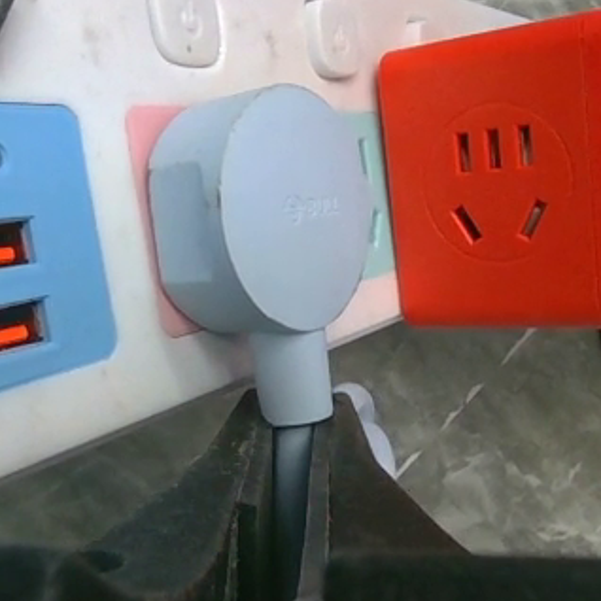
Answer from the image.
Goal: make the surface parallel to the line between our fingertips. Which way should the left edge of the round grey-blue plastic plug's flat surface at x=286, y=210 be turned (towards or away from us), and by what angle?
Turn it 47 degrees away from us.
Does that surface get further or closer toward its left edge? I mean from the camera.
Closer.
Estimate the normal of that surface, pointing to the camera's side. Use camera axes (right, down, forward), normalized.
(0.70, -0.03, -0.71)
